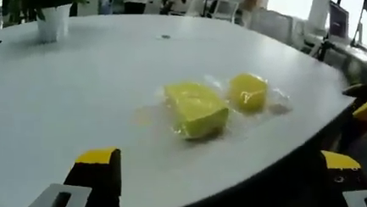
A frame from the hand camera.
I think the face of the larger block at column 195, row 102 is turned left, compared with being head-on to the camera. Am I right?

No.

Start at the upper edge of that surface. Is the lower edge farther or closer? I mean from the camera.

Closer.

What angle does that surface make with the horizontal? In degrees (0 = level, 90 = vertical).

2°.

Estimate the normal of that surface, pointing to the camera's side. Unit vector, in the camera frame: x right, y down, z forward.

x=0.10, y=-0.79, z=-0.60

